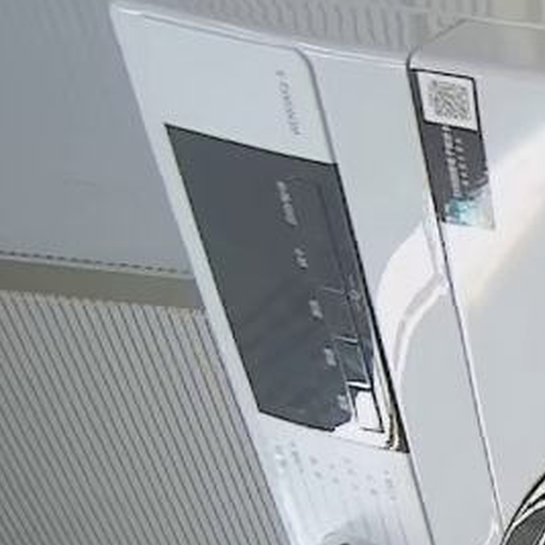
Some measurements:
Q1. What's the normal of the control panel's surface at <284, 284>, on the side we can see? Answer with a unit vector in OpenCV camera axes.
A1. (-0.64, 0.47, -0.61)

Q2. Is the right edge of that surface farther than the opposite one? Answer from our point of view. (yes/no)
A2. No.

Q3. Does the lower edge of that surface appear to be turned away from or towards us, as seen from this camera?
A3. Away.

